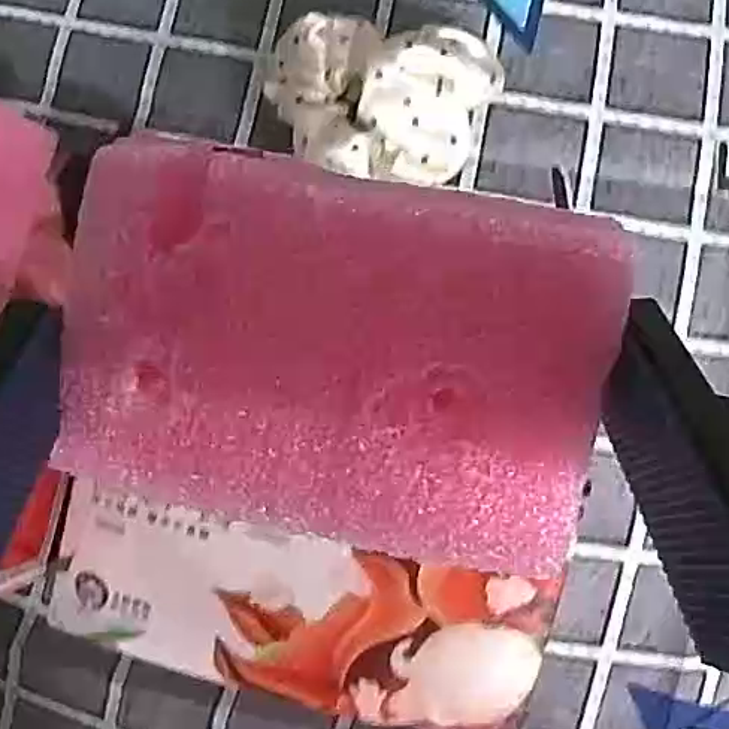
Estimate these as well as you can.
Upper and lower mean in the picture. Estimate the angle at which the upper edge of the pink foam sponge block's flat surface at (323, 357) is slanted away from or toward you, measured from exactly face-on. Toward by 14 degrees
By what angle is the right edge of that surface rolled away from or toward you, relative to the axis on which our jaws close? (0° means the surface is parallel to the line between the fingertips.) Toward by 9 degrees
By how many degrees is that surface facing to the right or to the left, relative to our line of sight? Left by 9 degrees
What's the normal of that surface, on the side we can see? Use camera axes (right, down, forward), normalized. [-0.11, 0.24, -0.96]
